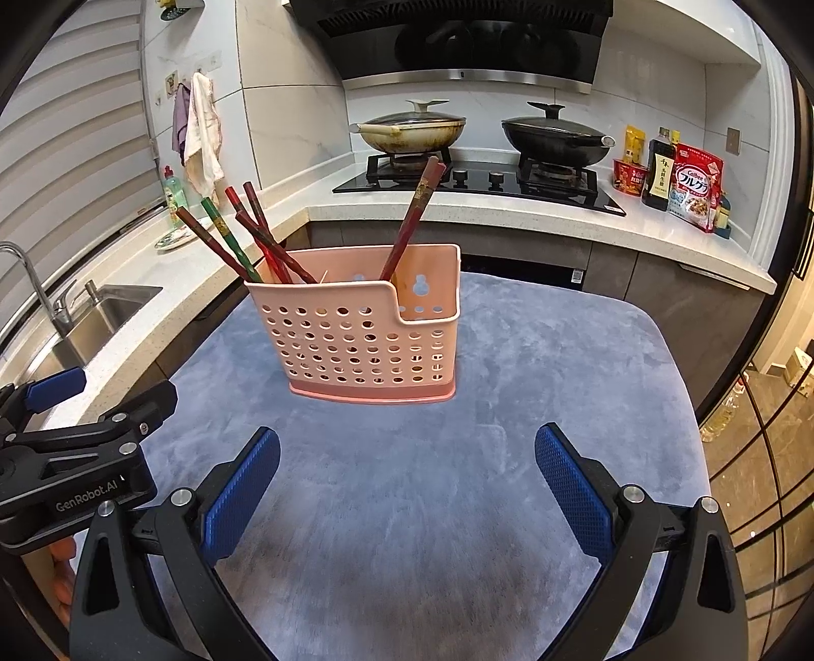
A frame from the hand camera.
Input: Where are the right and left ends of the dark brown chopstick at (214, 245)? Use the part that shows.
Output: (252, 281) and (177, 208)
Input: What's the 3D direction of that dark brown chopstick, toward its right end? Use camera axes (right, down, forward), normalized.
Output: x=0.35, y=0.50, z=0.79
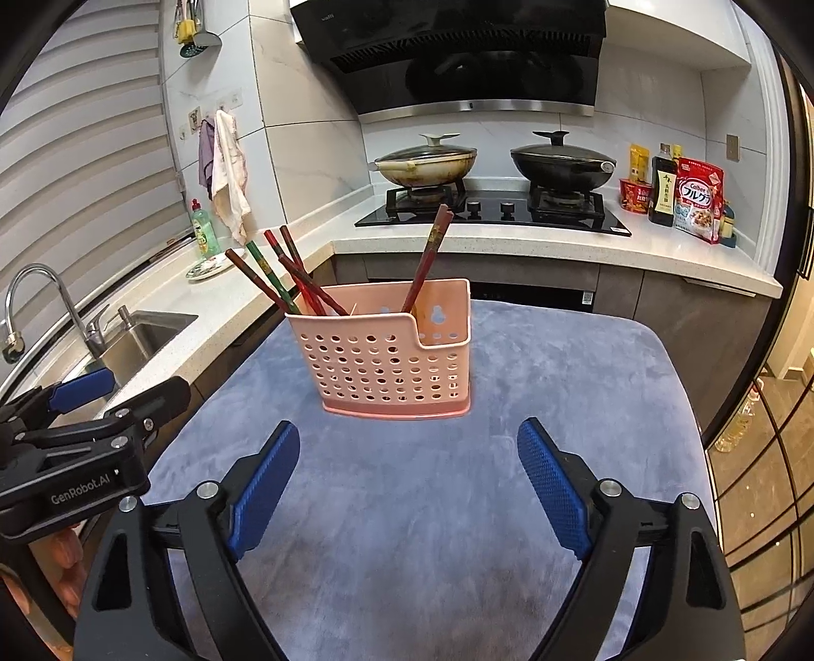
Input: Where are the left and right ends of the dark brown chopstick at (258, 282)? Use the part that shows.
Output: (226, 250) and (292, 313)
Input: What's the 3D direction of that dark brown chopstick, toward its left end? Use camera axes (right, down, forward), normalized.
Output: x=-0.44, y=-0.56, z=-0.70
